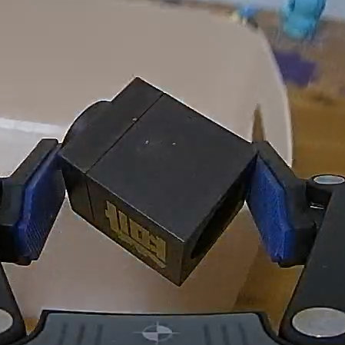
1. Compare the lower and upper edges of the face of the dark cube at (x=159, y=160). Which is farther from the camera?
upper
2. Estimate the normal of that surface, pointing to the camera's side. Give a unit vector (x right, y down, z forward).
x=0.01, y=-0.50, z=-0.87
